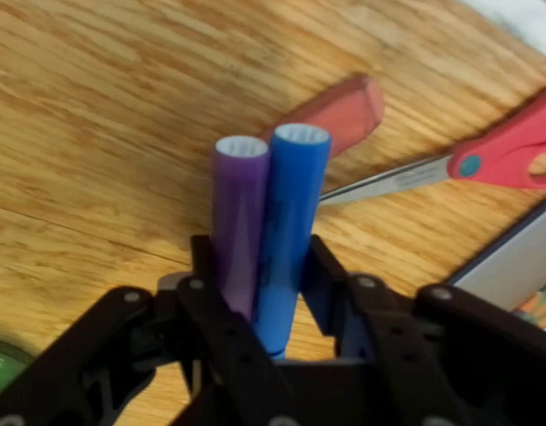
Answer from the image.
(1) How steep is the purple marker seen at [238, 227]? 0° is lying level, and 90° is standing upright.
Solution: 5 degrees
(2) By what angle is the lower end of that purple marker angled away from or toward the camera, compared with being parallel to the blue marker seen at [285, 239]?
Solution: 1 degree away
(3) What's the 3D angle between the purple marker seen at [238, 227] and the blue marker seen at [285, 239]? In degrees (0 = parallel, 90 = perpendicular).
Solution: 3 degrees
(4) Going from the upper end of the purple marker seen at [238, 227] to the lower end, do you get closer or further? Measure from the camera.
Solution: further
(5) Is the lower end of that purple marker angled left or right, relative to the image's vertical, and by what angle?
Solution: 2 degrees left
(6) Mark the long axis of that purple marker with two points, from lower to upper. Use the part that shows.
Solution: [235, 319] and [241, 135]
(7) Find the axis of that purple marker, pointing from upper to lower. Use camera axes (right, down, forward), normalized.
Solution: (-0.07, 0.86, 0.51)
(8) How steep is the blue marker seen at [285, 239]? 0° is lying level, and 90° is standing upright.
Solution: 5 degrees
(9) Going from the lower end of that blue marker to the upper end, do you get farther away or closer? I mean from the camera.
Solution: closer
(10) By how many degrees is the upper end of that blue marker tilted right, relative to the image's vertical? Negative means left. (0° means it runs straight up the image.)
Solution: 9
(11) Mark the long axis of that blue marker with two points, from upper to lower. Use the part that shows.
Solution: [304, 124] and [266, 355]
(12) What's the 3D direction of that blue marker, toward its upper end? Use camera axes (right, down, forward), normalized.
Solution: (0.12, -0.86, -0.49)
